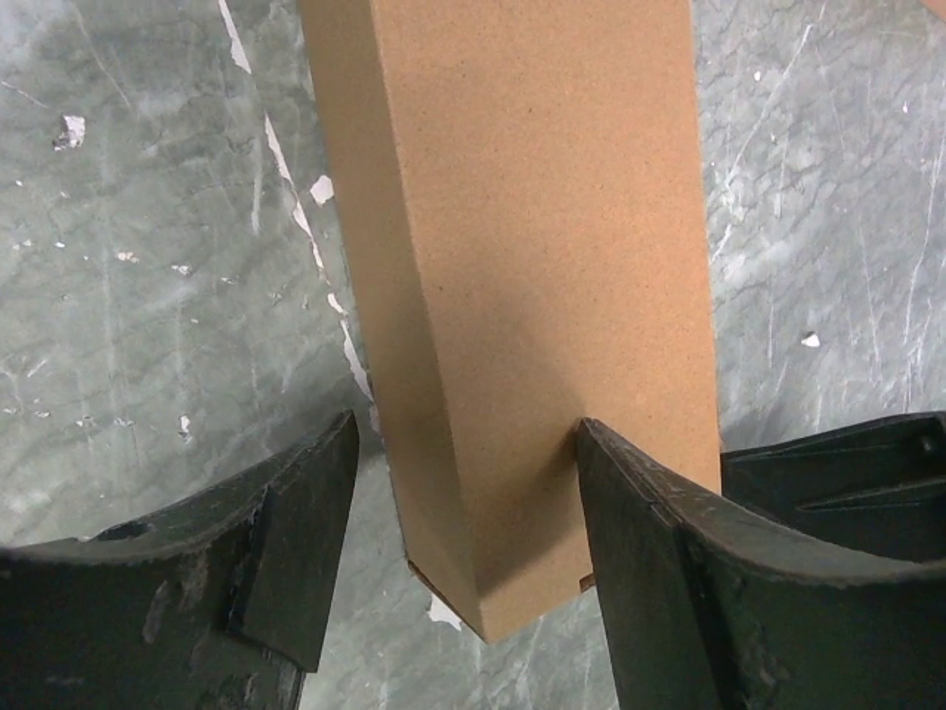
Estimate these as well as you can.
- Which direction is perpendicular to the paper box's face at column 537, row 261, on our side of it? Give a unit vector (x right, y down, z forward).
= (0.48, 0.12, -0.87)
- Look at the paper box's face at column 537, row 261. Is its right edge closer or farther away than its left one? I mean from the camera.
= farther away
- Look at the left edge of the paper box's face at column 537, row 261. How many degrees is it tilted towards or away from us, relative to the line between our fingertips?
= 30° towards us
